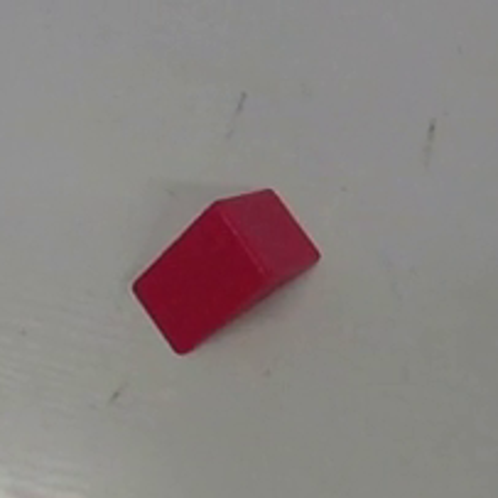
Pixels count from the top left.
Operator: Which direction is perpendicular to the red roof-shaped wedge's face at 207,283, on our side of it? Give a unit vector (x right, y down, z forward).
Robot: x=-0.45, y=0.20, z=-0.87
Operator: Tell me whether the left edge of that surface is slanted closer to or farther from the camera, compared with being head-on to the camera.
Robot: Farther.
